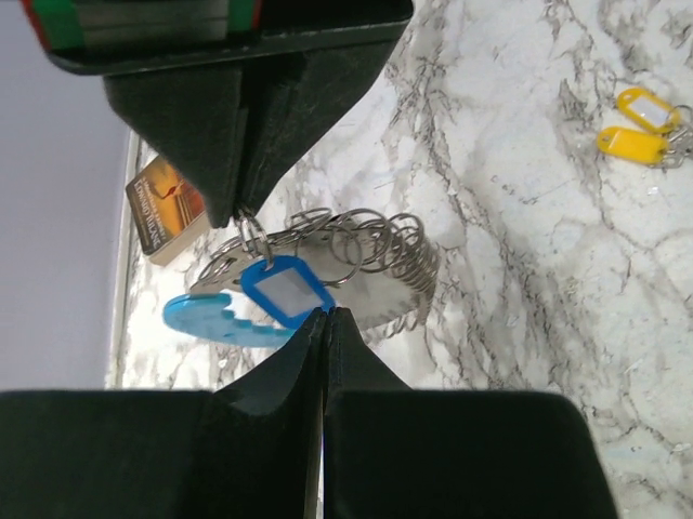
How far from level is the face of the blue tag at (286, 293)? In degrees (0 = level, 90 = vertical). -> 71°.
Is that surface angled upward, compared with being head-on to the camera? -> Nope.
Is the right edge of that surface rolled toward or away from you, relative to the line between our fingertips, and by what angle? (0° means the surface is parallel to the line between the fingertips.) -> 21° away from me.
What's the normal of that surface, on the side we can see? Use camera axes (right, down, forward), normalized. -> (0.36, 0.63, -0.69)
